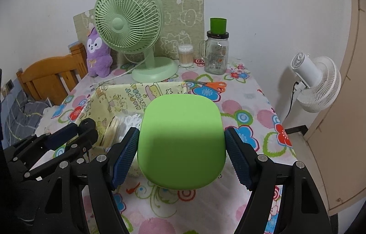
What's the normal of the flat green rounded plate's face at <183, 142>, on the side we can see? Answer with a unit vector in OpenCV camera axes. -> [0.01, -0.51, -0.86]
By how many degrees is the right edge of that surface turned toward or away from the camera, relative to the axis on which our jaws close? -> 0 degrees
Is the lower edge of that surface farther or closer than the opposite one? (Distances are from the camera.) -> Closer
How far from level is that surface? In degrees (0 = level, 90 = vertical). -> 13 degrees
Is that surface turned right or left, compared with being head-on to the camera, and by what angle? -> 1 degree right
